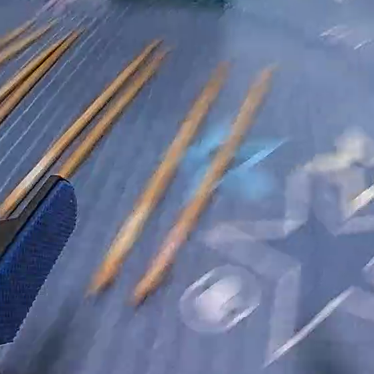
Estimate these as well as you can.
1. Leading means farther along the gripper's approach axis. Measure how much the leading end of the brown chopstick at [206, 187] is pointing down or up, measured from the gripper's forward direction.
Up by 11 degrees
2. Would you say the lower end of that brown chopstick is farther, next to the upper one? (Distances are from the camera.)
No
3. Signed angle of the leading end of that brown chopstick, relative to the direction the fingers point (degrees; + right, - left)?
18
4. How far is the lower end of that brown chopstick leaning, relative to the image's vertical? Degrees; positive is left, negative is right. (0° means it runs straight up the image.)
30
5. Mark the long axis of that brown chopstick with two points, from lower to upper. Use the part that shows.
[137, 305] and [272, 66]
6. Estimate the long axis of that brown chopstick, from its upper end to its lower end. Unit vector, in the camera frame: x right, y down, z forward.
[-0.40, 0.66, -0.63]
